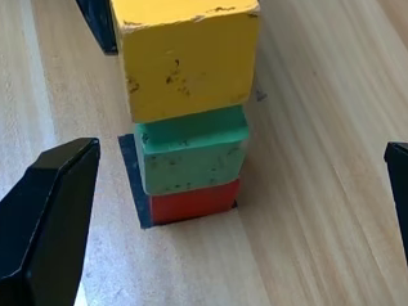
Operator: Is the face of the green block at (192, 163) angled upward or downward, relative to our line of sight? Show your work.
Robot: Normal (right, down, forward): x=0.21, y=0.85, z=-0.49
Result: downward
